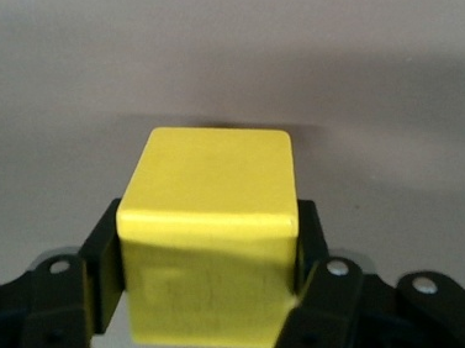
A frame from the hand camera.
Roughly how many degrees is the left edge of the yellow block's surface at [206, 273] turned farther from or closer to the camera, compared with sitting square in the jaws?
farther by 2 degrees

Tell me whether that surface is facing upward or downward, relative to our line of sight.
down

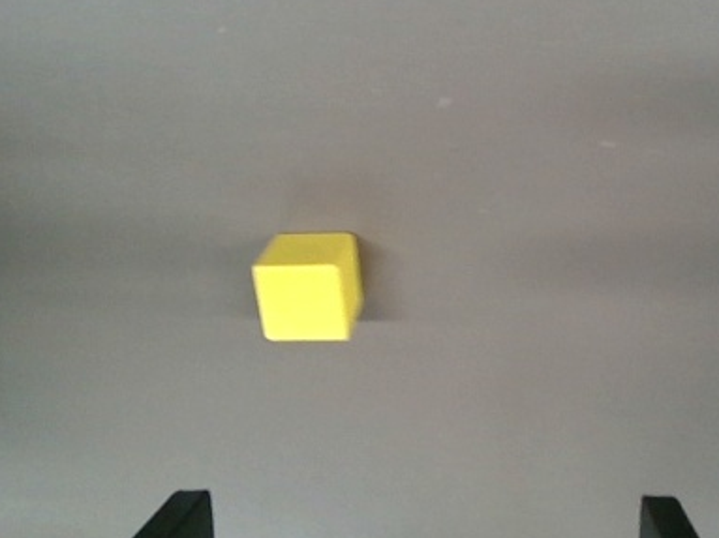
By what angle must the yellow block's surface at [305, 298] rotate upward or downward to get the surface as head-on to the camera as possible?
turn it up by 26 degrees

